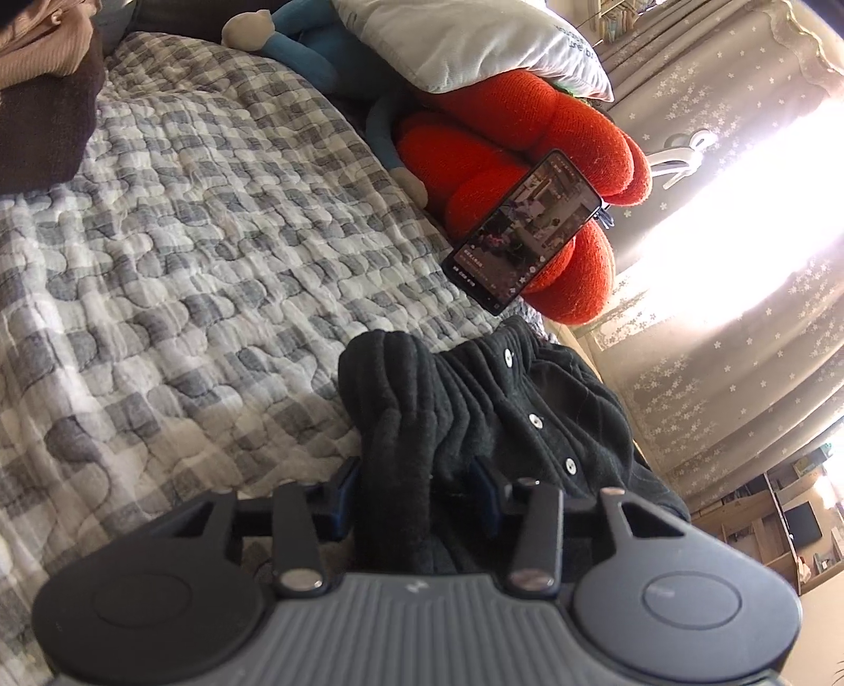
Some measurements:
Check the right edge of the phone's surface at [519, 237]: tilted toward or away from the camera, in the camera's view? away
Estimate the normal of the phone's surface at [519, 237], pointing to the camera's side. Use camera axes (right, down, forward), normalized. (0.10, 0.36, -0.93)
